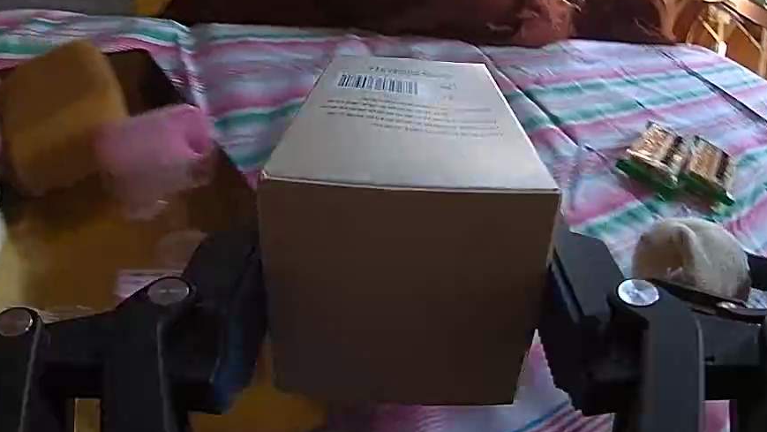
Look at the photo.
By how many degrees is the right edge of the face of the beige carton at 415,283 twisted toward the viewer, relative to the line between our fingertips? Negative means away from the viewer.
2
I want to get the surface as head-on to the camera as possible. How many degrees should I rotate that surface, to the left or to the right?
0 deg
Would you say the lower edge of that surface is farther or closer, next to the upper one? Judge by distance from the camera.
farther
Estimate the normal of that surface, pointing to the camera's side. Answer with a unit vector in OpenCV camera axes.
(-0.05, 0.52, -0.85)
